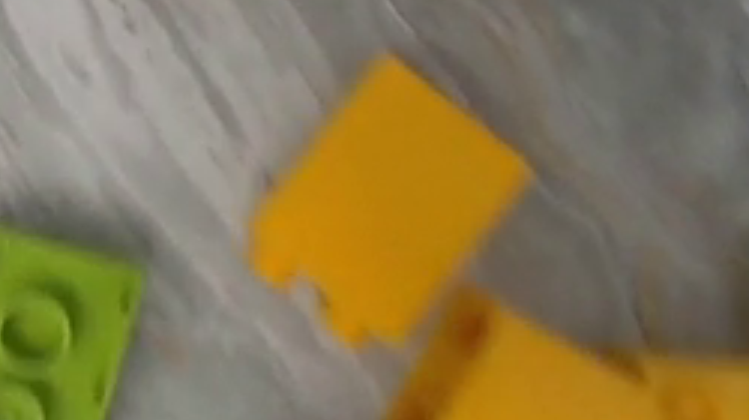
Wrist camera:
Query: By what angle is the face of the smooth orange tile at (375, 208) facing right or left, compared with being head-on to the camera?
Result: Right by 8 deg.
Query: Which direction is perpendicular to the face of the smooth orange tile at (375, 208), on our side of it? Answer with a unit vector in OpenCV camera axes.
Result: (0.14, 0.07, -0.99)
